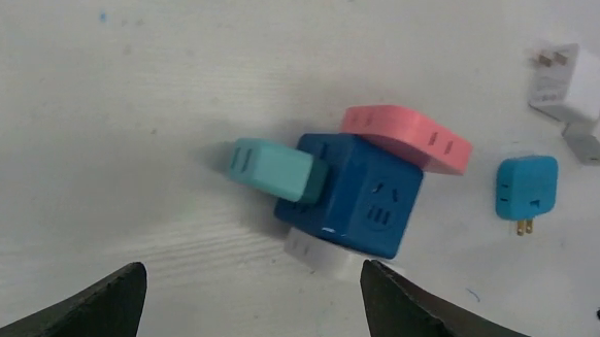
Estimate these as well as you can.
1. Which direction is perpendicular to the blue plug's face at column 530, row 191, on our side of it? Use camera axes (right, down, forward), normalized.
x=0.46, y=0.10, z=-0.88
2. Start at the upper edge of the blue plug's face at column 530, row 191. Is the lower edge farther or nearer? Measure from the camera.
farther
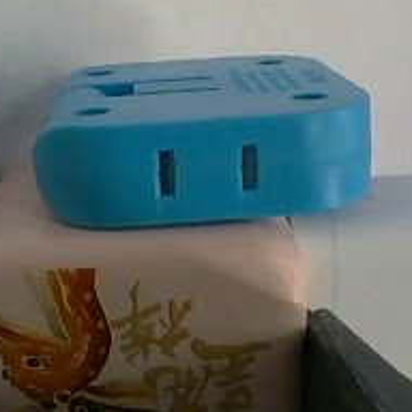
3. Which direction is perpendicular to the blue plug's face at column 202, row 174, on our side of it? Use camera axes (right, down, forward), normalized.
x=0.12, y=0.23, z=-0.96
